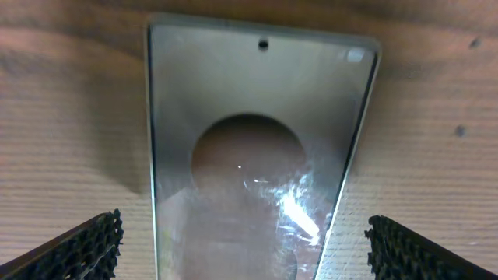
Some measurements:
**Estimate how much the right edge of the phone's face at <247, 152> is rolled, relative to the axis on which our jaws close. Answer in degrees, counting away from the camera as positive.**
2

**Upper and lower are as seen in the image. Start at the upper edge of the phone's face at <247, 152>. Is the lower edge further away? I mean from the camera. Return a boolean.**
true

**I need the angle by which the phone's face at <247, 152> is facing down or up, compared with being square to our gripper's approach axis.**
4° up

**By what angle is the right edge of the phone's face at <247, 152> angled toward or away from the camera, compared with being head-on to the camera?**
1° away

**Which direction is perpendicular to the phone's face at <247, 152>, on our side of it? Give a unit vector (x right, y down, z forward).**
x=0.02, y=0.37, z=-0.93

